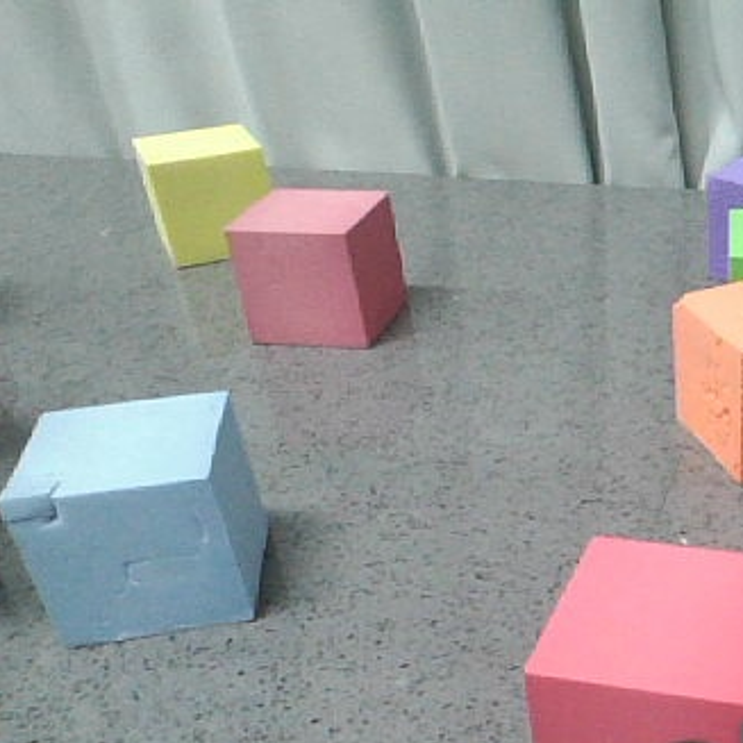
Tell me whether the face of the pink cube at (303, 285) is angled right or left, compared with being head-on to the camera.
Left.
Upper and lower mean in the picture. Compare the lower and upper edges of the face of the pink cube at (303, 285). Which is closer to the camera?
The upper edge.
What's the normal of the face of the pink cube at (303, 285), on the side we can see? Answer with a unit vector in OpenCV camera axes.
x=-0.34, y=0.47, z=-0.82
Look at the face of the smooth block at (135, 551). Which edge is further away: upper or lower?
The lower edge.
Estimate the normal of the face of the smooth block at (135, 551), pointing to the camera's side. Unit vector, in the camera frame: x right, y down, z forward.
x=0.00, y=0.46, z=-0.89
